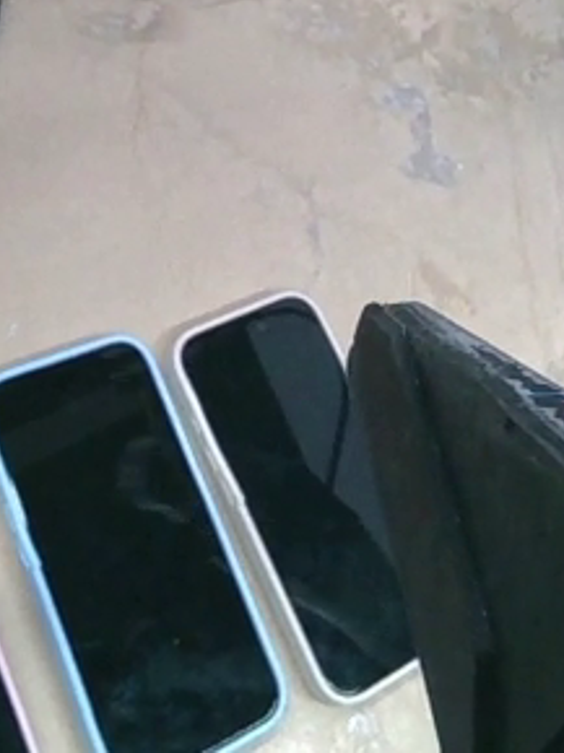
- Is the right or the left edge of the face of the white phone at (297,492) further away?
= the right edge
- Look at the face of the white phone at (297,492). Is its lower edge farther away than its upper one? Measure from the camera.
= no
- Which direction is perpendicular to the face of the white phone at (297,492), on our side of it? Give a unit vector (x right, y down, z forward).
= (0.48, -0.25, -0.84)
